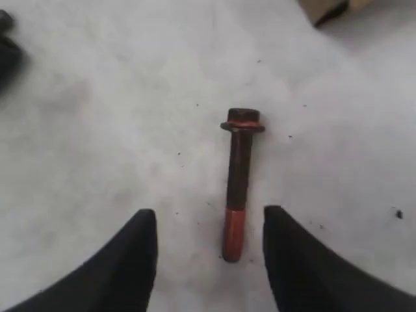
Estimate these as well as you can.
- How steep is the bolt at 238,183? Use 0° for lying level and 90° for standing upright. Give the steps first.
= Ends: upper 244,108; lower 231,263
Axis, lower to upper (right, down, forward): [0.07, -0.98, -0.20]
Up: [-0.07, 0.10, -0.99]
Result: 5 deg
